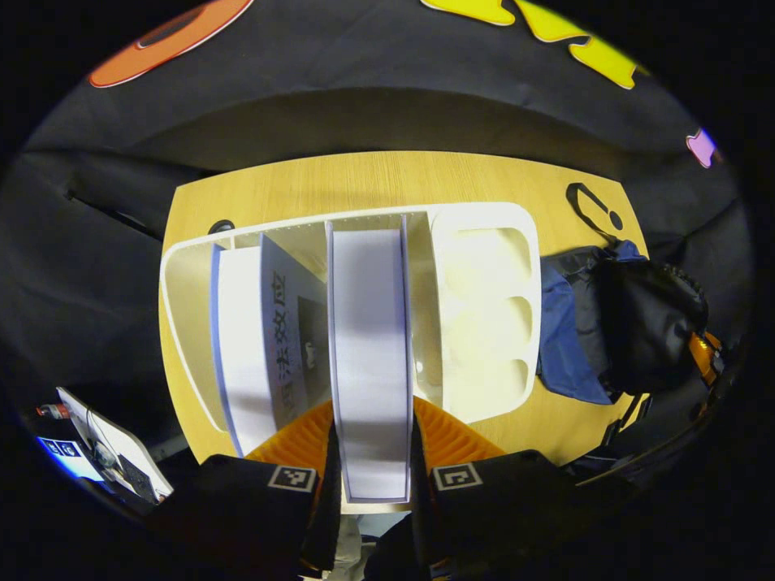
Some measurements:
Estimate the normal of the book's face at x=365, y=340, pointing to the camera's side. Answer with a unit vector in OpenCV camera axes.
x=0.08, y=-0.09, z=-0.99
